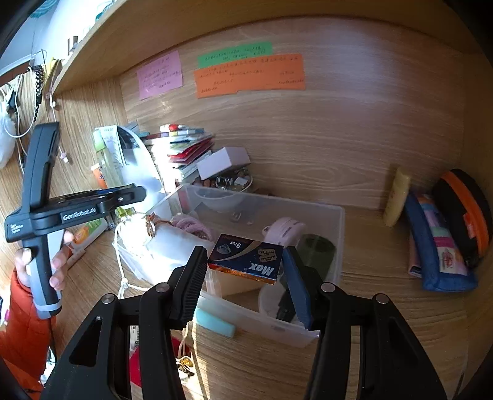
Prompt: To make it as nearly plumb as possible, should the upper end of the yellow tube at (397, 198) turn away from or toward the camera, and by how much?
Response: Turn it away from the camera by 1 degree

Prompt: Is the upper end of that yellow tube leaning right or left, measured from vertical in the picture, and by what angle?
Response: Right by 17 degrees

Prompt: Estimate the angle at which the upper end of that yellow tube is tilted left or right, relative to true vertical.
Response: Left by 1 degree

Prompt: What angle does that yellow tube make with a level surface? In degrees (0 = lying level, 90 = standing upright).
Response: 89 degrees

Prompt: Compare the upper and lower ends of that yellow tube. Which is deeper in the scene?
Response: The lower end

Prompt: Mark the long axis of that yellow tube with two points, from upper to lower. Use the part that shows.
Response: (404, 168) and (387, 226)

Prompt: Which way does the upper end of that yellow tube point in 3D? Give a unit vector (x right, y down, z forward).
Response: [-0.14, -0.83, -0.54]

